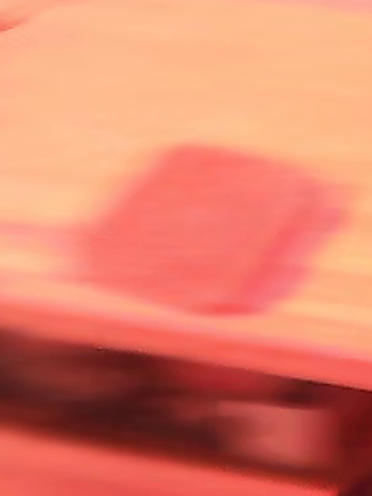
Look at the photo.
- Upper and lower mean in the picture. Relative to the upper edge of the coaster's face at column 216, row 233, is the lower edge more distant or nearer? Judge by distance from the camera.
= Nearer.
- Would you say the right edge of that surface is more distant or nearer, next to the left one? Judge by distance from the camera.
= Nearer.
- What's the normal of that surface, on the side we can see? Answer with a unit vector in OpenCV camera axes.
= (-0.19, -0.73, -0.66)
